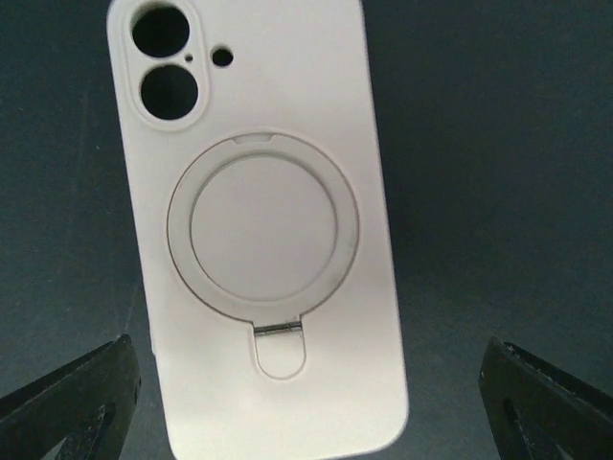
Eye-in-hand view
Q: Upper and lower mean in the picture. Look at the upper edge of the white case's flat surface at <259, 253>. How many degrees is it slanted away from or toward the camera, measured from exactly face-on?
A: Toward by 6 degrees.
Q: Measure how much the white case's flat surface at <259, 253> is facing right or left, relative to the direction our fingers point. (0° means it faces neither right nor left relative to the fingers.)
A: Right by 7 degrees.
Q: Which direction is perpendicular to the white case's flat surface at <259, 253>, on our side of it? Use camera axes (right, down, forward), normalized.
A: x=0.10, y=0.04, z=-0.99
